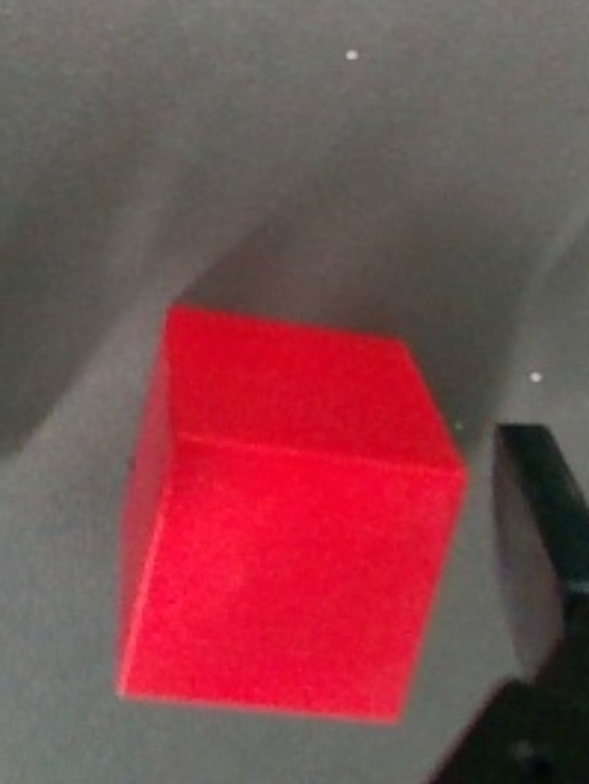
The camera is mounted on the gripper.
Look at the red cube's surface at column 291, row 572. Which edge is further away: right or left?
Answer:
the right edge
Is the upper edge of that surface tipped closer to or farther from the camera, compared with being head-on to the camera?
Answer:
closer to the camera
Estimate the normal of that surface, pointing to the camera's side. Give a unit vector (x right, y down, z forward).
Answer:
(0.12, 0.41, -0.90)
